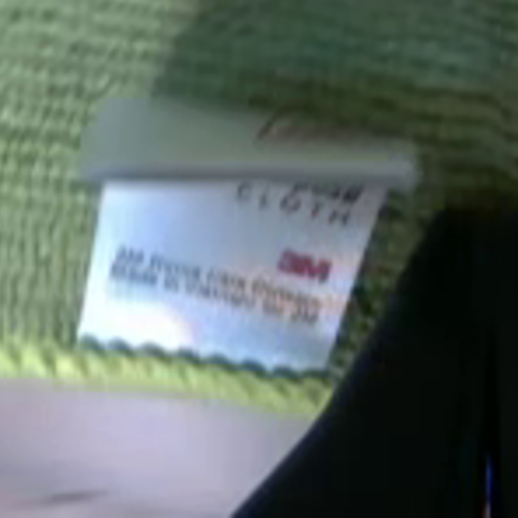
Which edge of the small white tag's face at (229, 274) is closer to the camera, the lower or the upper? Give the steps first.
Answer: Normal (right, down, forward): [-0.10, 0.62, -0.78]
Result: upper
